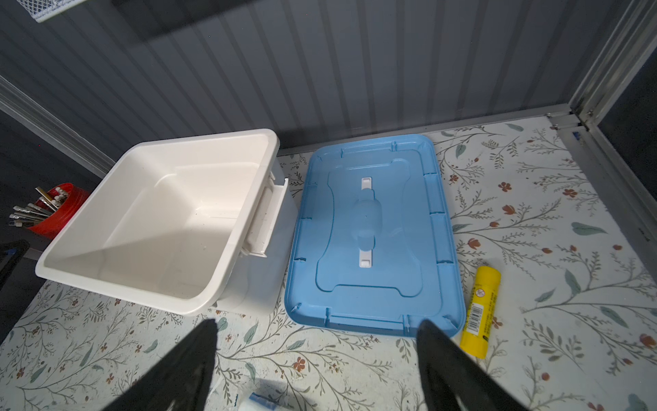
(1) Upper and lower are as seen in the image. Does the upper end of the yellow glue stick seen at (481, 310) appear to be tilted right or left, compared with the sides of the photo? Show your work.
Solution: Ends: upper (491, 267); lower (471, 355)
Result: Right.
